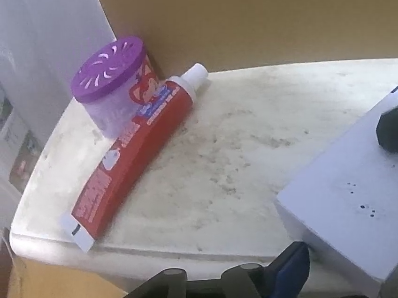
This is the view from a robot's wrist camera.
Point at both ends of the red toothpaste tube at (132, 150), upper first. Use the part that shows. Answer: (202, 65) and (74, 243)
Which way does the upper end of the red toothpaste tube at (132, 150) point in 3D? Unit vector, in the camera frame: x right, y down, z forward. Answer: [0.60, -0.77, 0.20]
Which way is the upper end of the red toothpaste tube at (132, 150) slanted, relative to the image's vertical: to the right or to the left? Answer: to the right
